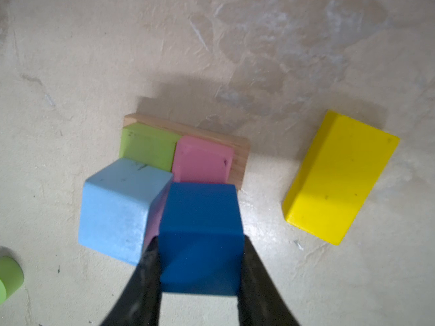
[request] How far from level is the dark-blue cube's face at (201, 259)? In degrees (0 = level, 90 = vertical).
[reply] 10 degrees
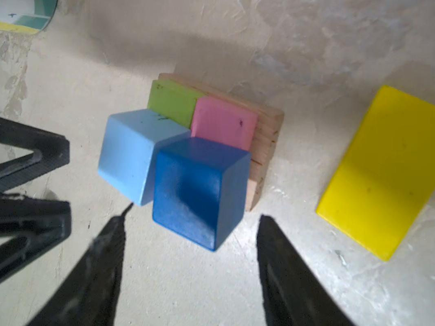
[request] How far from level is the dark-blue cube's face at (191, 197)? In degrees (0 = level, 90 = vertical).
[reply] 2 degrees
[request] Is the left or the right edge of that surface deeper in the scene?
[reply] Left
